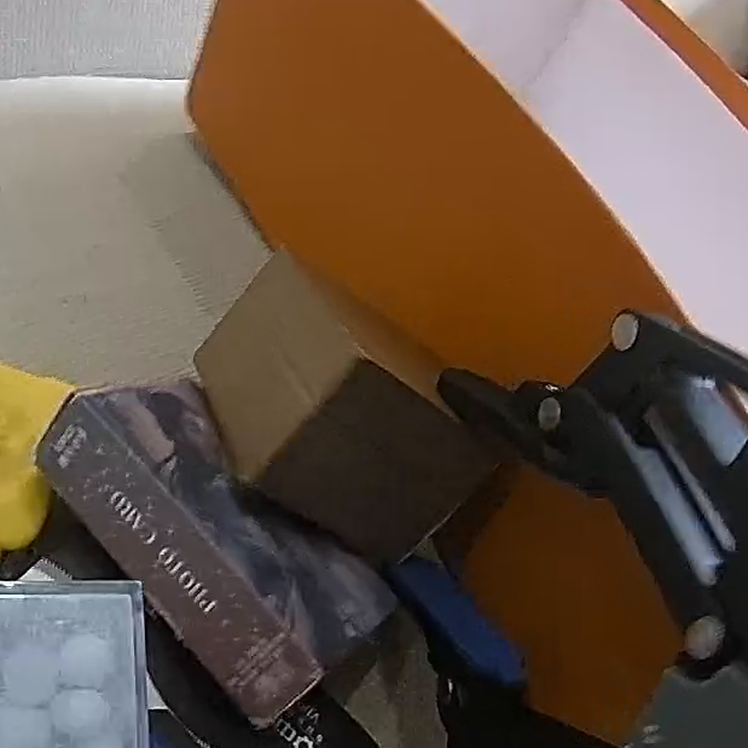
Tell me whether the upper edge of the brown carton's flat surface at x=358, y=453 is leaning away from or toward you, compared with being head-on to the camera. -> toward
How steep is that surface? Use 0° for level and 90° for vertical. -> 69°
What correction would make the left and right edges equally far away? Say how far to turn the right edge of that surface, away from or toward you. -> turn it toward me by 17°
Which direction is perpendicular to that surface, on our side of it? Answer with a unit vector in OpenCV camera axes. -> [0.27, 0.47, -0.84]
